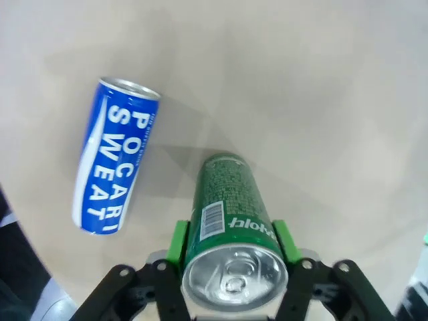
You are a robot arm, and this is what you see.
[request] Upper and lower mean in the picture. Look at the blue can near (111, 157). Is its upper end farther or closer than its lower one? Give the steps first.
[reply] Ends: upper (132, 82); lower (97, 234)
Axis, lower to upper (right, down, forward): (0.37, -0.88, -0.30)
Result: closer
